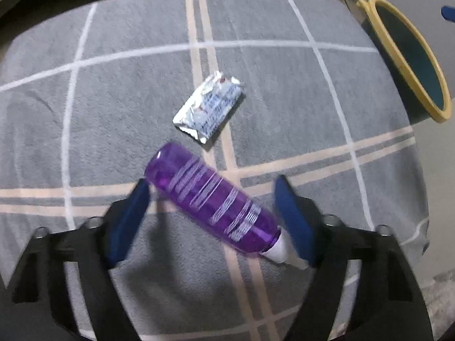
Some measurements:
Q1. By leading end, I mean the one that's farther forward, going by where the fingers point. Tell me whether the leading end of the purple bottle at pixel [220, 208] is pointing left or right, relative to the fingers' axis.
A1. Left.

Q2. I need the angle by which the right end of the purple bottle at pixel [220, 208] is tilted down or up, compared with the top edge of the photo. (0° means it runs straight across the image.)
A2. Down by 36 deg.

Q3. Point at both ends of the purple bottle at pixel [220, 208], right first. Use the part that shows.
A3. [289, 254] and [154, 155]

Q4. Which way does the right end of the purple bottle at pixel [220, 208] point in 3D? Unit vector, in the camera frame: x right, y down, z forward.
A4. [0.79, 0.61, 0.05]

